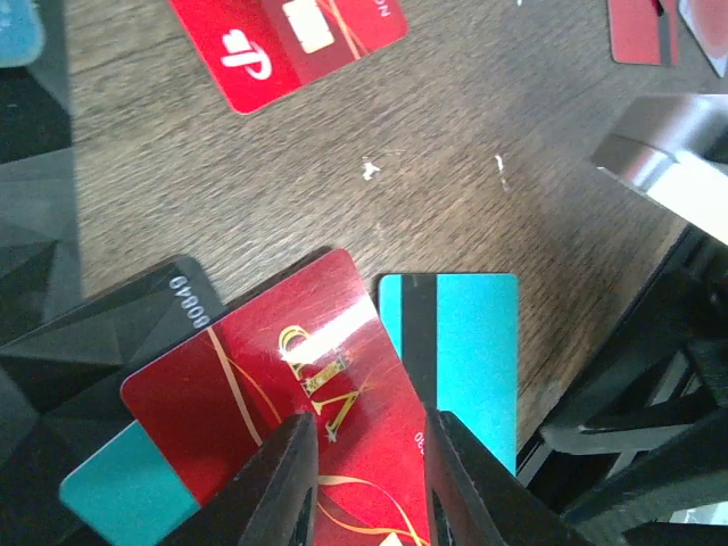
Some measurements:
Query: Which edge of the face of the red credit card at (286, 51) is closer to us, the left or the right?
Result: left
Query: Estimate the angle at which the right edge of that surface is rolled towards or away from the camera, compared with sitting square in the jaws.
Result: away by 34 degrees
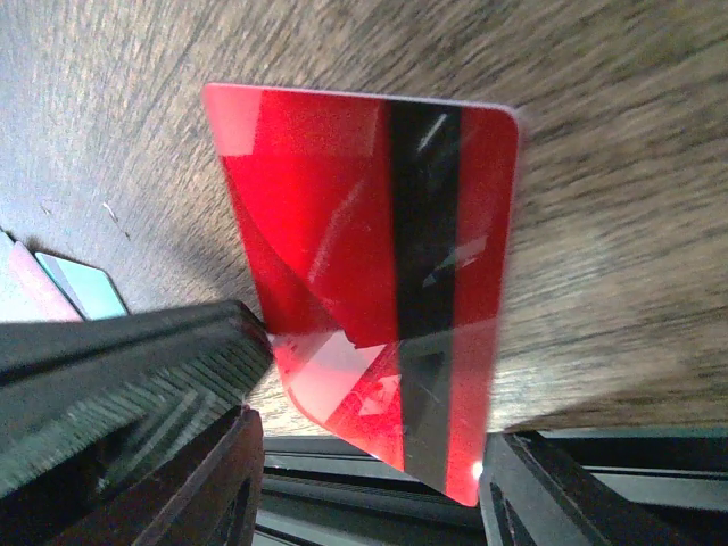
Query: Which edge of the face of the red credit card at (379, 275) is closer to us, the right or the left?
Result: right
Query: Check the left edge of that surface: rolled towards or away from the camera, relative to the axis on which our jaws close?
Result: away
